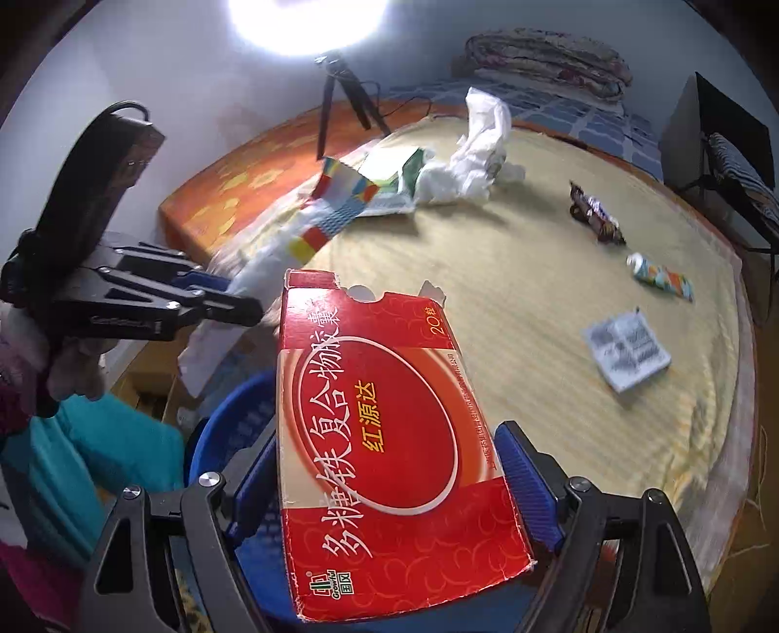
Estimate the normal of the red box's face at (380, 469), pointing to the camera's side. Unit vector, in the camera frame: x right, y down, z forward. [0.21, -0.72, -0.67]
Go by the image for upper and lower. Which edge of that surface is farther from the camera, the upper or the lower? the upper edge
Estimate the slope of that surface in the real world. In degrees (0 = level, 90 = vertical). 23 degrees
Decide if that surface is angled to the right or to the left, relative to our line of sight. to the right
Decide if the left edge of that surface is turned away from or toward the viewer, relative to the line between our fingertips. toward the viewer
